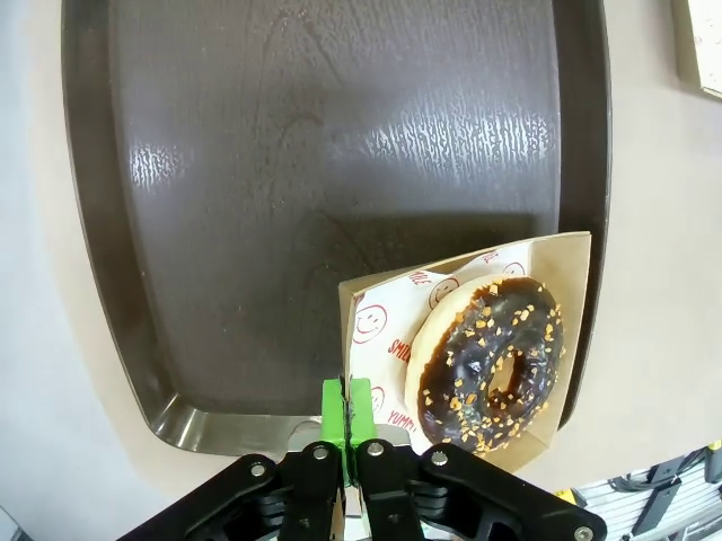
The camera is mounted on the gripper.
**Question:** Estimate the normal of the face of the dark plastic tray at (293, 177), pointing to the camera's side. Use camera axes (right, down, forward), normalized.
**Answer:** (-0.03, 0.35, -0.94)

